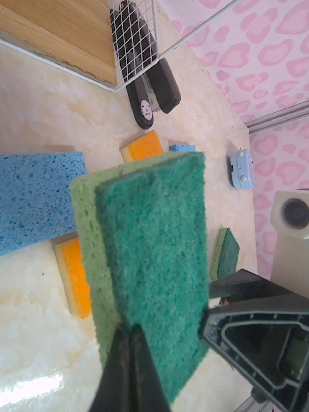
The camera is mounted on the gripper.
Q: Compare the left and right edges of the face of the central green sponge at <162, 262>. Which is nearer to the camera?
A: Left
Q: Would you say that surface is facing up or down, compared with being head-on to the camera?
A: Down
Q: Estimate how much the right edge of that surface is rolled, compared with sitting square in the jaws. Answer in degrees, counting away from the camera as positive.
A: 46
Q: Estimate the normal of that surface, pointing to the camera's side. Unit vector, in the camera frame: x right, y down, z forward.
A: x=0.80, y=0.08, z=-0.59
